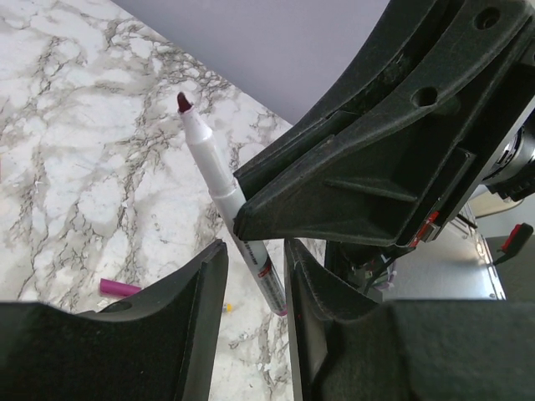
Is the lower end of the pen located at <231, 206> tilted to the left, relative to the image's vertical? no
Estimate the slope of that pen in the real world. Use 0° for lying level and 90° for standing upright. 43 degrees
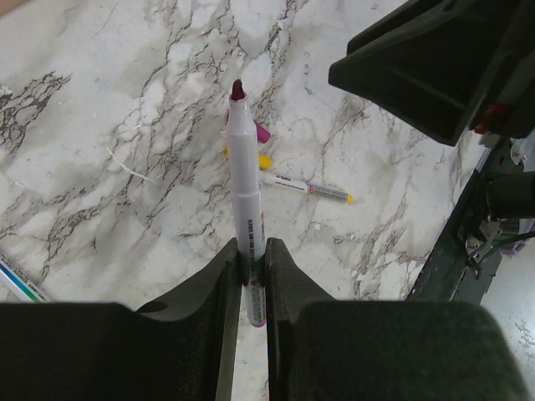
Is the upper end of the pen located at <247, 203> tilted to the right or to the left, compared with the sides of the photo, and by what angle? 5 degrees left
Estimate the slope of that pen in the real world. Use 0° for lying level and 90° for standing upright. 38 degrees
